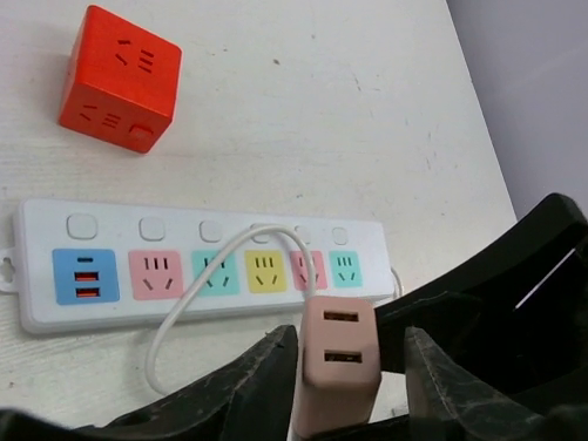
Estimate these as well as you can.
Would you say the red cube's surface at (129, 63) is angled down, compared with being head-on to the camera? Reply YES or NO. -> NO
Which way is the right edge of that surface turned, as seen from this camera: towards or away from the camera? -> Away
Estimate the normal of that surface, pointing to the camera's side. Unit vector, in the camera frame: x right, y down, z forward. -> x=0.55, y=-0.30, z=-0.78
